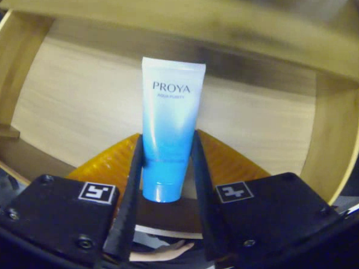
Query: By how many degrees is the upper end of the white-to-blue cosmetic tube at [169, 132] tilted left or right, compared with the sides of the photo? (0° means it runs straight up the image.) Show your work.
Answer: Ends: upper [175, 59]; lower [161, 202]
Result: Right by 6°
